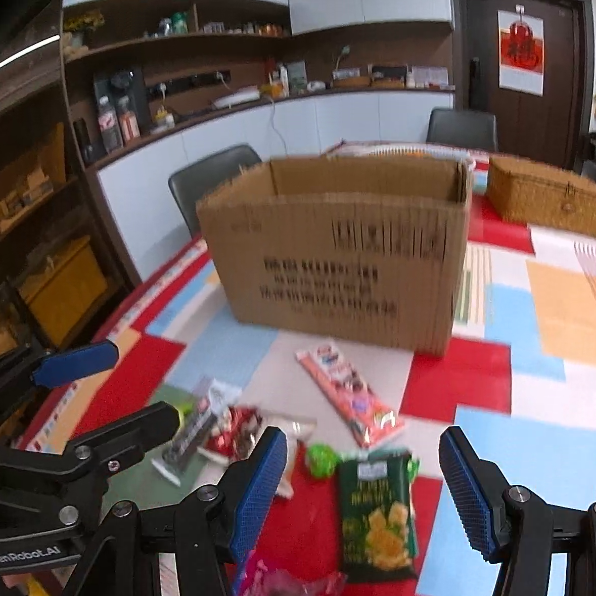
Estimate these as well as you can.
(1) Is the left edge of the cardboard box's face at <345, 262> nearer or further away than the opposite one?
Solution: Further away.
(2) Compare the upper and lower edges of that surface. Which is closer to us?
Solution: The upper edge.
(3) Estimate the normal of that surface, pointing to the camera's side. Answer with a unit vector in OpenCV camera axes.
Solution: x=-0.41, y=0.63, z=-0.65
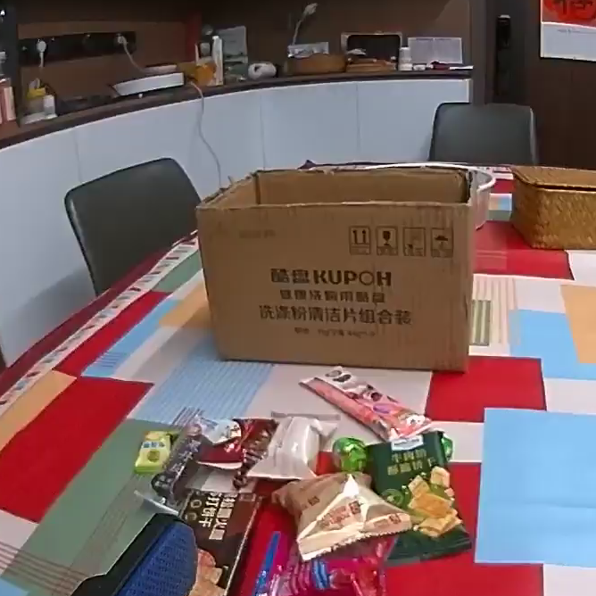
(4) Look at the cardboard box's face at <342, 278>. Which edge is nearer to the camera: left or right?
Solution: The right edge.
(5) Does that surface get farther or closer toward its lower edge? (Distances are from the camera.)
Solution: Farther.
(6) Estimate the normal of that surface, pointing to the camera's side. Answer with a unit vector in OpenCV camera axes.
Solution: x=-0.30, y=0.43, z=-0.85
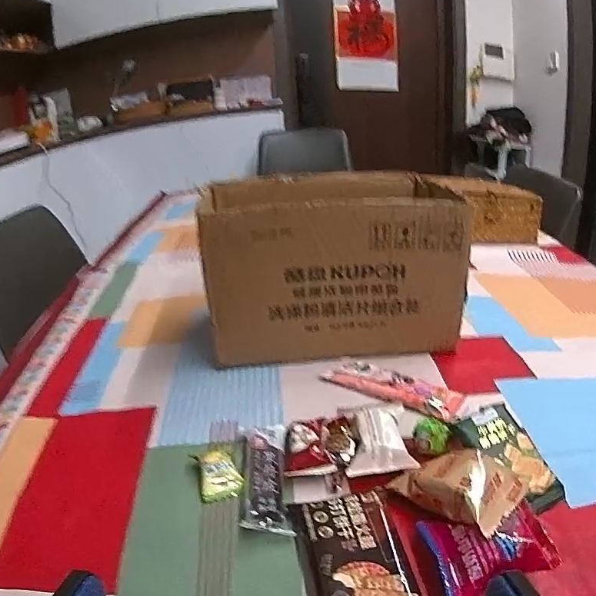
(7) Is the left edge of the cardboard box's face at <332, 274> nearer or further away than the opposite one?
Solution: Nearer.
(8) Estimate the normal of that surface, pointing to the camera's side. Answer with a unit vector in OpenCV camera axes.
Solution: x=0.08, y=0.41, z=-0.91
